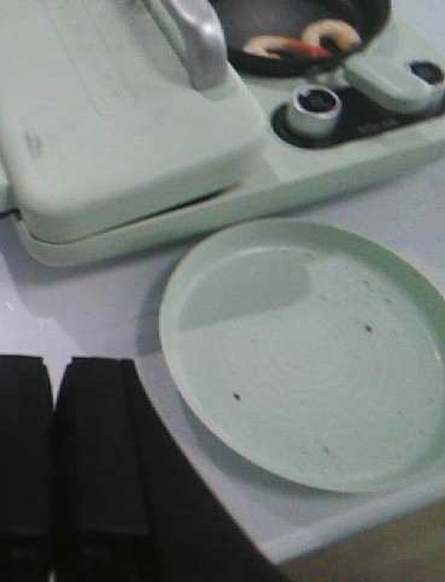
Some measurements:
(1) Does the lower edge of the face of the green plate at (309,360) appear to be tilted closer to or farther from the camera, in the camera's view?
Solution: closer
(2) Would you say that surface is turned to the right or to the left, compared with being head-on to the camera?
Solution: right
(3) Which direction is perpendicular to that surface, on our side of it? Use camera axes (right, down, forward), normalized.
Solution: [0.15, -0.54, -0.83]
